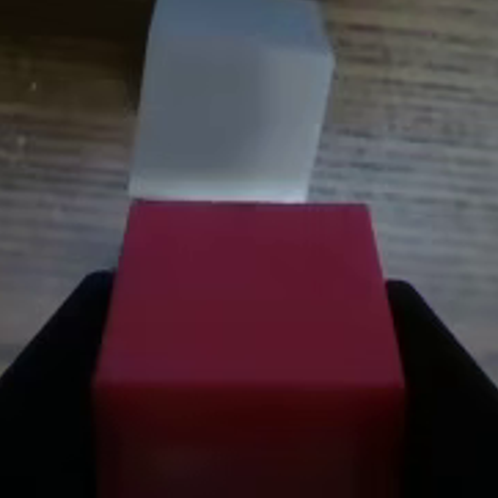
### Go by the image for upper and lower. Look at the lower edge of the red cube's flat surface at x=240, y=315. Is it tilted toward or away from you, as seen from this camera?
Toward.

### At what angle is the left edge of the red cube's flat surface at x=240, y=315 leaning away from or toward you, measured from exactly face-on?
5 deg toward.

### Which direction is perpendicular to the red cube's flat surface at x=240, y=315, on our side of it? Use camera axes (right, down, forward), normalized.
x=0.06, y=-0.74, z=-0.67

